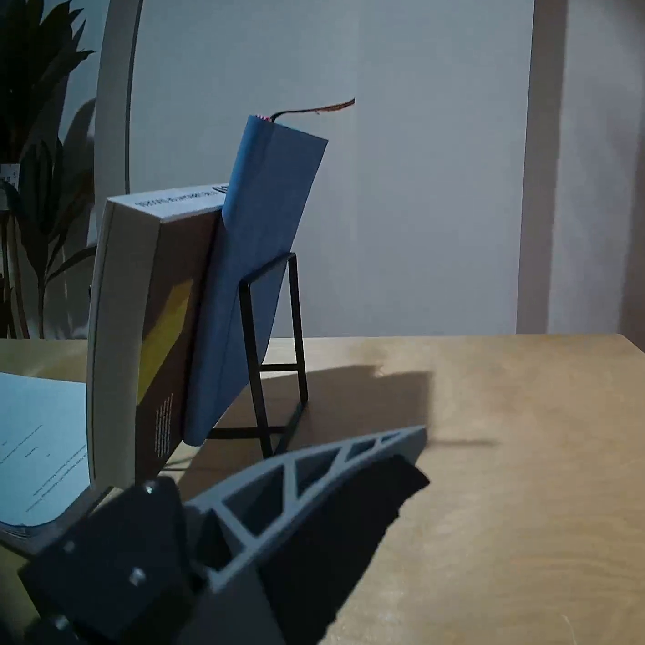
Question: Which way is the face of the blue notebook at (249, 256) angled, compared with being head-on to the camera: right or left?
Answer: Right.

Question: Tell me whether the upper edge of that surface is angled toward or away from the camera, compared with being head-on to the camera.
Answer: Toward the camera.

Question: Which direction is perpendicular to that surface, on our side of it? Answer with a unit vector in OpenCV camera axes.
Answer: [0.94, 0.31, -0.13]

